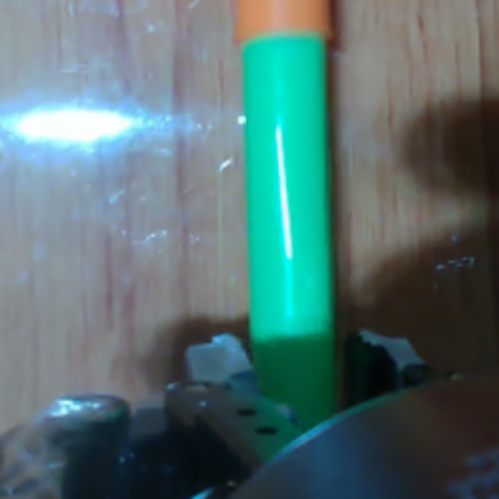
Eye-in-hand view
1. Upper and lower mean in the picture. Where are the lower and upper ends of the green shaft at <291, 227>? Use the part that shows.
<295, 427> and <287, 34>
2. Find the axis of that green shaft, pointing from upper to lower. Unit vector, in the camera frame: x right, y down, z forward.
x=0.01, y=1.00, z=-0.04
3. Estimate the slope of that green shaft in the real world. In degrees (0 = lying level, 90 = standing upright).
10°.
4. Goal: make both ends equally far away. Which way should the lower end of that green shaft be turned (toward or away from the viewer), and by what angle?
Turn it 4° away from the viewer.
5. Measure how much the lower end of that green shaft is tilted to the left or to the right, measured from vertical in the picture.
1° right.
